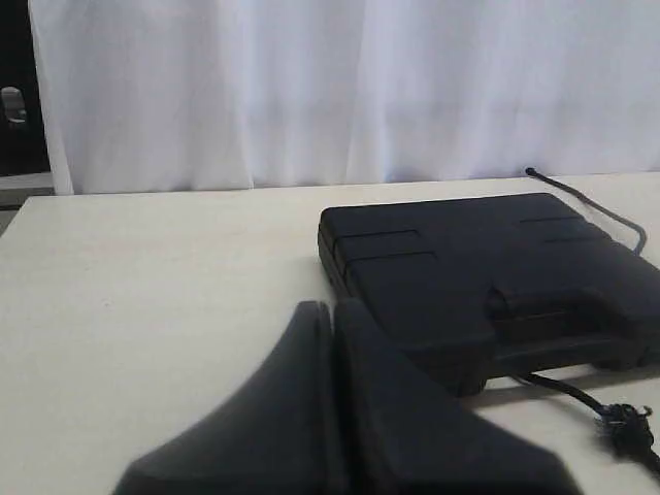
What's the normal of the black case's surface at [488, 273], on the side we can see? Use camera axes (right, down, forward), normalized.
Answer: x=0.06, y=-0.83, z=-0.55
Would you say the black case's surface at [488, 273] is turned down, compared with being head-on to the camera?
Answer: No
